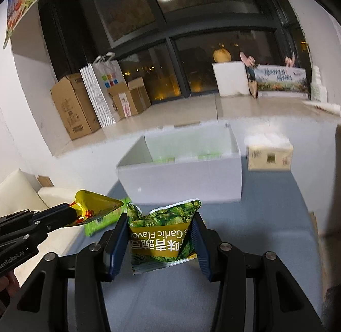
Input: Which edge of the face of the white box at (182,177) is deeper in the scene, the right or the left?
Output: The left edge.
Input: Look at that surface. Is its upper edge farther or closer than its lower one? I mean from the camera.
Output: Closer.
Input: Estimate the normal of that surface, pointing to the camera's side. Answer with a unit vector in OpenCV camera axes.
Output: x=-0.19, y=0.57, z=-0.80
